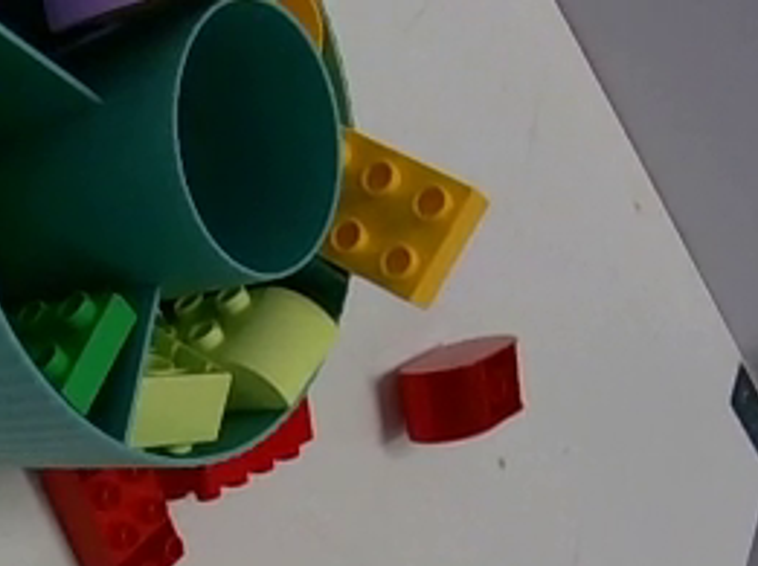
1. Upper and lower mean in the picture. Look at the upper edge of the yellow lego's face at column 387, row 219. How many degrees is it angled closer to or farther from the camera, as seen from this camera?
Farther from the camera by 11°.
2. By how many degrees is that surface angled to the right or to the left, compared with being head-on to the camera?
To the left by 10°.
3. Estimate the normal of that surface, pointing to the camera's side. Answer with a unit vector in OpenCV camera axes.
(-0.17, -0.14, -0.98)
